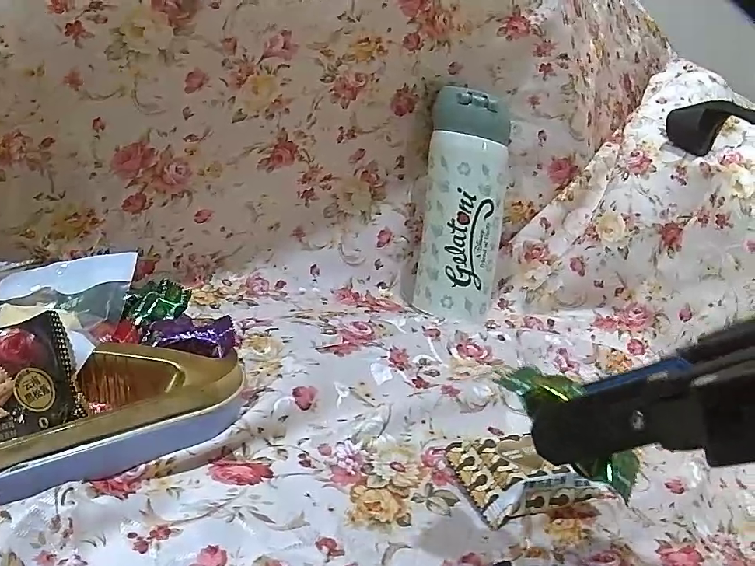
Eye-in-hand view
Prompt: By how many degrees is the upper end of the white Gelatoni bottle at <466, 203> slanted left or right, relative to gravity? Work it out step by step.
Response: Ends: upper <471, 87>; lower <451, 319>
Axis, lower to upper (right, down, forward): [0.14, -0.98, -0.15]
Up: [0.13, -0.94, -0.30]
Result: 1° left

